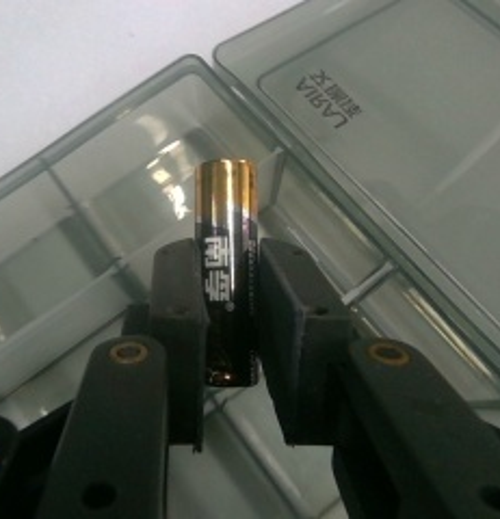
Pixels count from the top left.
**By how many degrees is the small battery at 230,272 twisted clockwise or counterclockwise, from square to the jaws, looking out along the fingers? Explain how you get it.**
Ends: upper 228,160; lower 232,386
Axis, lower to upper (right, down, forward): [-0.02, -0.99, 0.15]
Fingers: [-0.14, -0.31, 0.94]
Result: 0 degrees

